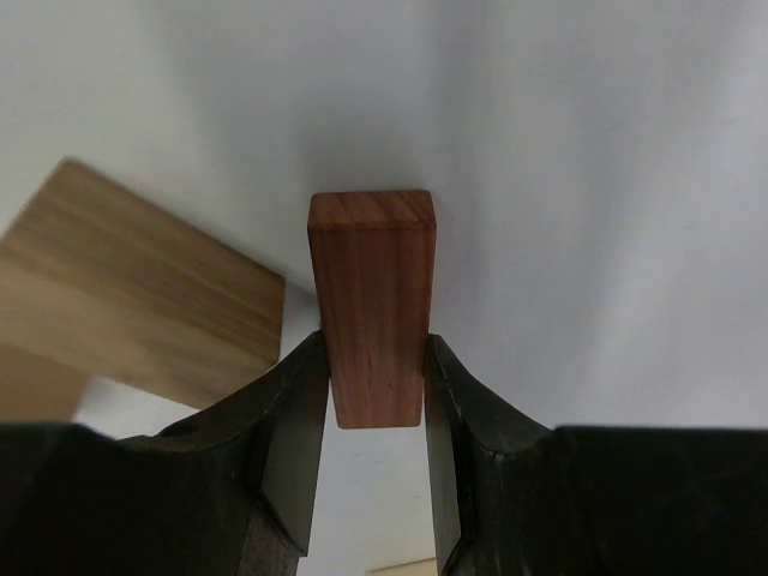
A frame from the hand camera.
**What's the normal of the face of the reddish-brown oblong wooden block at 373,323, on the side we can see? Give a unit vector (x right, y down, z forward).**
[-0.02, 0.70, -0.72]

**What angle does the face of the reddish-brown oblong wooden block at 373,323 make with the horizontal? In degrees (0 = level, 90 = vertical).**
7 degrees

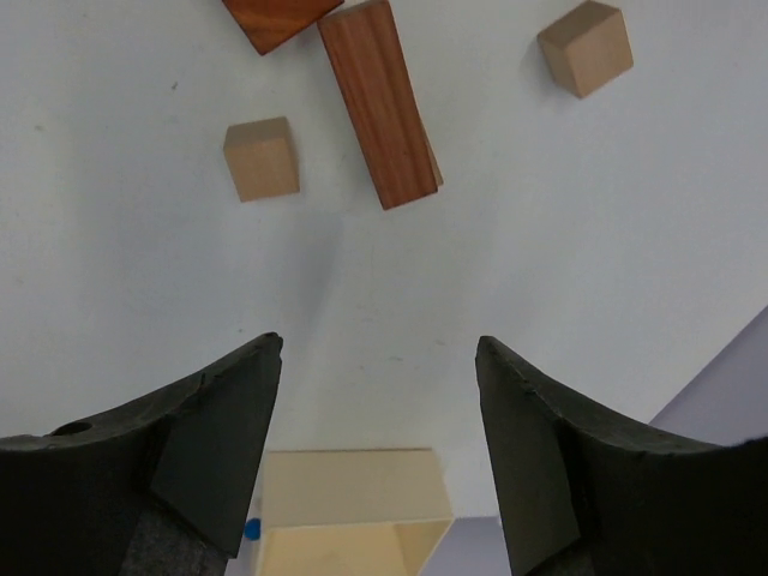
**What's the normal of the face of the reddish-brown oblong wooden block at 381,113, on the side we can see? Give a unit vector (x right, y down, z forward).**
[0.17, 0.60, -0.78]

